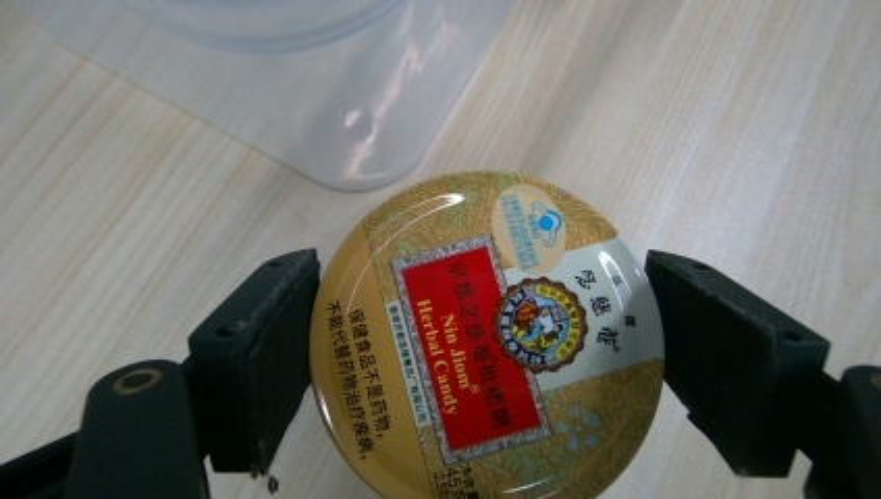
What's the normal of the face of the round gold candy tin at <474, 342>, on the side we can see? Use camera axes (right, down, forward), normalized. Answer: (0.00, -0.14, -0.99)
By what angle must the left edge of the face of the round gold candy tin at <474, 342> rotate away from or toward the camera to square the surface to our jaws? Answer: 0°
